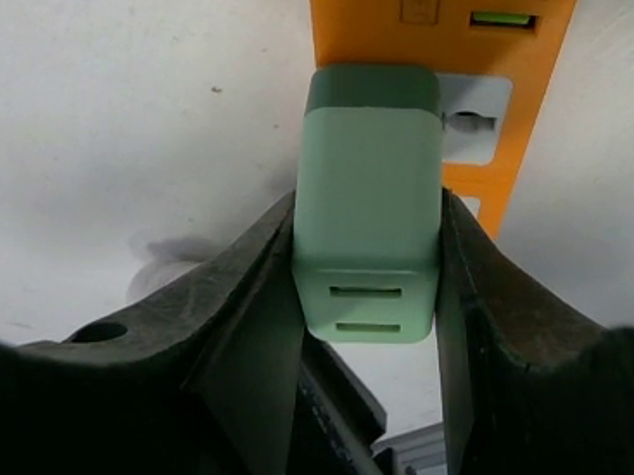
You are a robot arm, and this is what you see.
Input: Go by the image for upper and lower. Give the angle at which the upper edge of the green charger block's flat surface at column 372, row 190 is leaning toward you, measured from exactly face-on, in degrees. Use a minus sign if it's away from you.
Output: -13
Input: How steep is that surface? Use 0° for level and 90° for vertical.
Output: 73 degrees.
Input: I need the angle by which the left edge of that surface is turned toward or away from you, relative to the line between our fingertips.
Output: 0 degrees.
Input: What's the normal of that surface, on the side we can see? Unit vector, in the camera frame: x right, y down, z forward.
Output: x=-0.13, y=-0.16, z=-0.98
